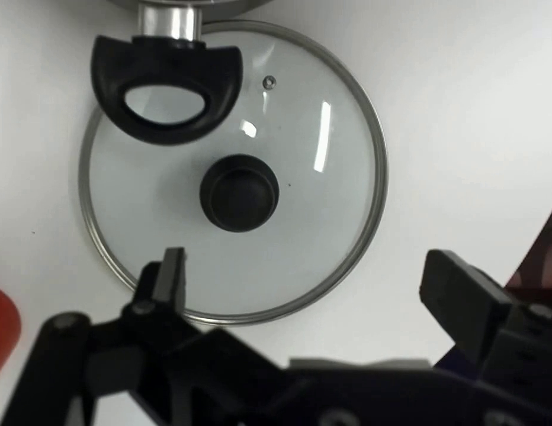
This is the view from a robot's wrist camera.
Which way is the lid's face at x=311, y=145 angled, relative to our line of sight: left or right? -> Right
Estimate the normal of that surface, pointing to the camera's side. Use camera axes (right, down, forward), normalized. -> x=0.16, y=0.27, z=-0.95
